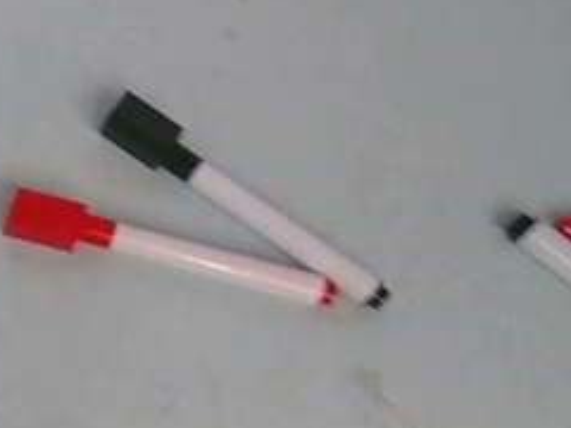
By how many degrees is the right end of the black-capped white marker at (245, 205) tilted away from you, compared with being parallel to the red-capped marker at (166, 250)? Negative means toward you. -11
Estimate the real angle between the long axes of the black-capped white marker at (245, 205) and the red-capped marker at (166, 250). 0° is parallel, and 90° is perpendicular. 22°
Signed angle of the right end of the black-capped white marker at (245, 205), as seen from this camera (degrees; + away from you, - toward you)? 4
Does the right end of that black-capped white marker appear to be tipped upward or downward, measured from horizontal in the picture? downward
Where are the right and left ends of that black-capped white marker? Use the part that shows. (385, 301) and (110, 113)
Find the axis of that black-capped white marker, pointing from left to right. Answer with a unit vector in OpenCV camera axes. x=0.80, y=0.60, z=0.10
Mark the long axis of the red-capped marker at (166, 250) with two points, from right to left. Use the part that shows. (337, 295) and (8, 208)
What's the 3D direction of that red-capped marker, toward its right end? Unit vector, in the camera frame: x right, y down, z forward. x=0.91, y=0.29, z=0.28
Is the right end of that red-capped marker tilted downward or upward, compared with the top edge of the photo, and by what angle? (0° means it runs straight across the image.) 15° downward
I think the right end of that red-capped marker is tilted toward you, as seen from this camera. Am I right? nope
